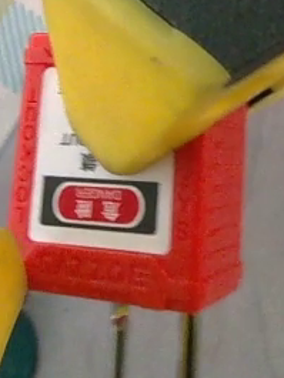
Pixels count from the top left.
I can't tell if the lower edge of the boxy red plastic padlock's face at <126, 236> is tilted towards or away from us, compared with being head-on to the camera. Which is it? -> Away.
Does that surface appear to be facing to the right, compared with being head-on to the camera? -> No.
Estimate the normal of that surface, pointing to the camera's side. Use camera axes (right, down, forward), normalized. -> (-0.45, 0.15, -0.88)
